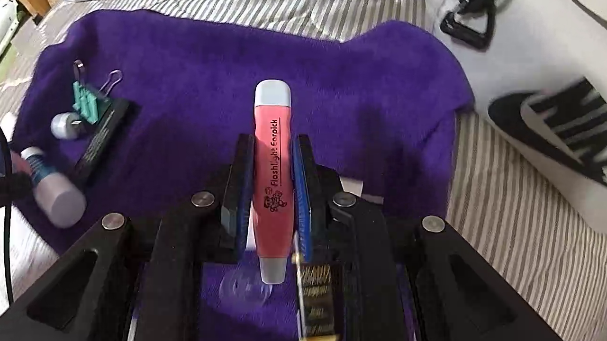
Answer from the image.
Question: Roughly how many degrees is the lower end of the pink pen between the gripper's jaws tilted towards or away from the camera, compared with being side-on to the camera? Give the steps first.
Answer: Ends: lower (272, 283); upper (272, 79)
Axis, upper to lower (right, down, forward): x=0.03, y=0.99, z=-0.14
Result: 7 degrees towards.

